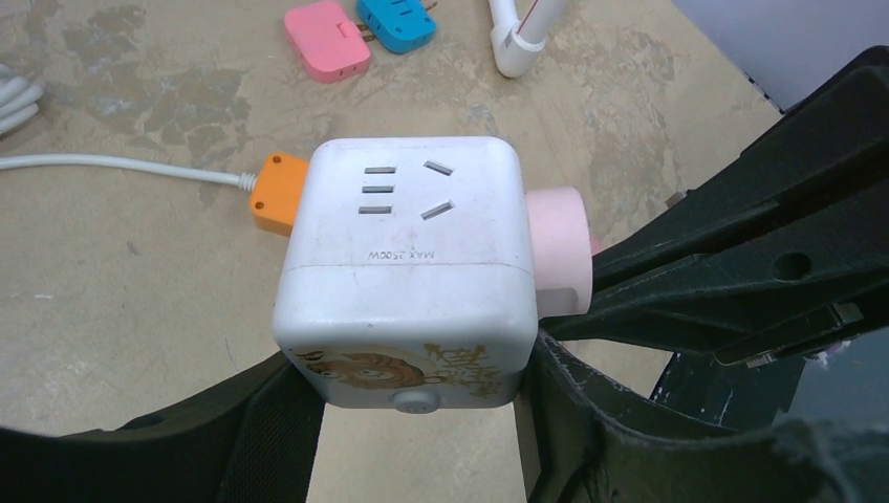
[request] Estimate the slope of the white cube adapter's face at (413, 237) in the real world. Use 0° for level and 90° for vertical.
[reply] 24°
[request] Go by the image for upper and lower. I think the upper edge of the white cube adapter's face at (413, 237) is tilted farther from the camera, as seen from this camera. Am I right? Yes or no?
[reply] yes
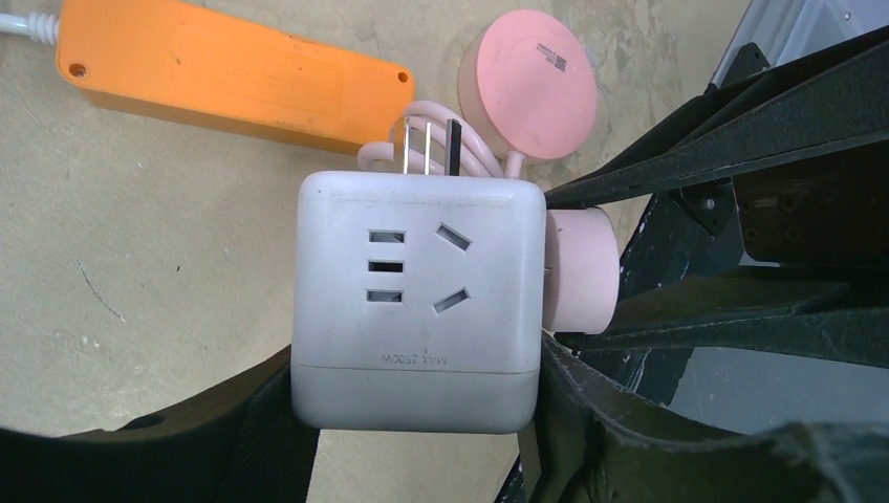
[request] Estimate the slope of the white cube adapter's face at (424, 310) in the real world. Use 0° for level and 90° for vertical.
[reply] 24°
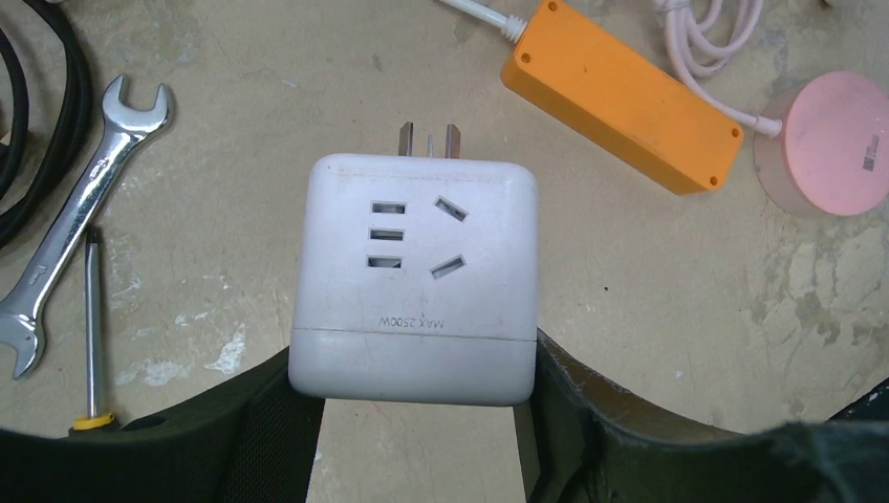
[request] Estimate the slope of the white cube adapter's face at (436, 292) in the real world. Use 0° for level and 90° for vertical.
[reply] 15°
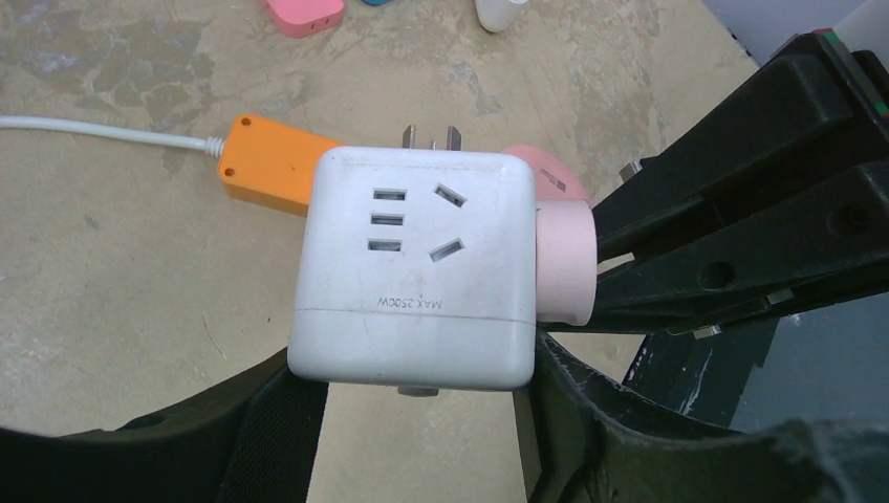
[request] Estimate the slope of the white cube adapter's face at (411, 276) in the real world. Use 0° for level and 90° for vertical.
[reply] 20°
